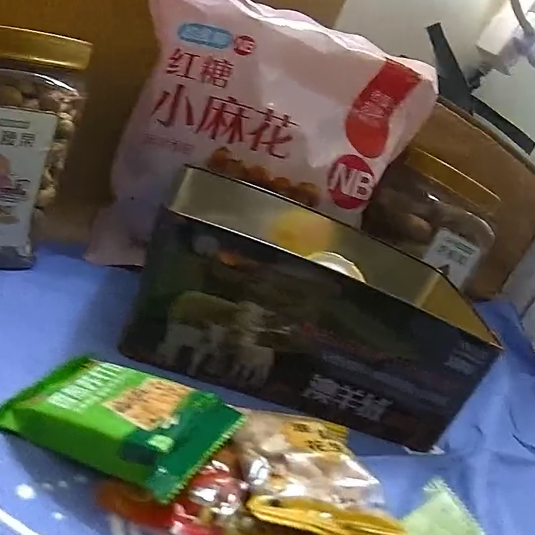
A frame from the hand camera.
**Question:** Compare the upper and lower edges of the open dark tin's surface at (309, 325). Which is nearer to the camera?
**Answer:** Upper.

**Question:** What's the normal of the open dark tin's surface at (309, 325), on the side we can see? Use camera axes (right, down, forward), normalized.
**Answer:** [0.07, 0.35, -0.93]

